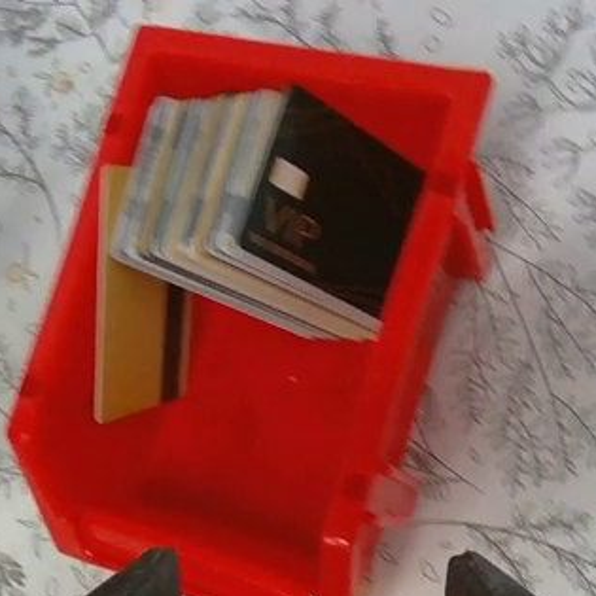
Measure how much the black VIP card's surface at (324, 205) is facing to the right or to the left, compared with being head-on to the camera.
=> 32 degrees right
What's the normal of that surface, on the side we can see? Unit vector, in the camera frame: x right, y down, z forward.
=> [0.51, 0.05, -0.86]
